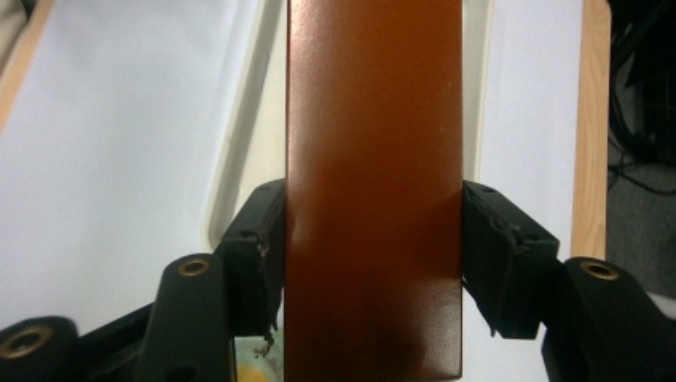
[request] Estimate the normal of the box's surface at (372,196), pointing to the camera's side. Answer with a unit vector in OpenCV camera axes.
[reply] x=0.05, y=-0.03, z=-1.00
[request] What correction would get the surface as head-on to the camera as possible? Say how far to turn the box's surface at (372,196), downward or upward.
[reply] Turn it down by 1 deg.
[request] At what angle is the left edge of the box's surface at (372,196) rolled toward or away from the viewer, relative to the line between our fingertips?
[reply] Toward by 3 deg.
